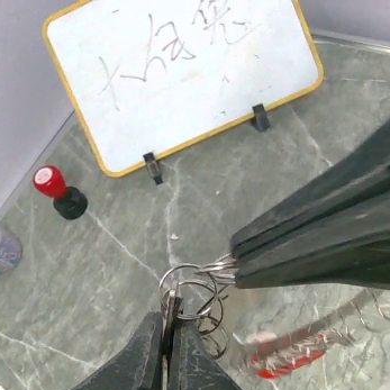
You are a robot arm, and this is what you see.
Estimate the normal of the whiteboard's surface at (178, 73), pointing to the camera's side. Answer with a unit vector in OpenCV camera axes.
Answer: (-0.04, -0.03, -1.00)
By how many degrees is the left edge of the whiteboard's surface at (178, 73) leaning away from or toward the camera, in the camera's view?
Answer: away from the camera by 4 deg
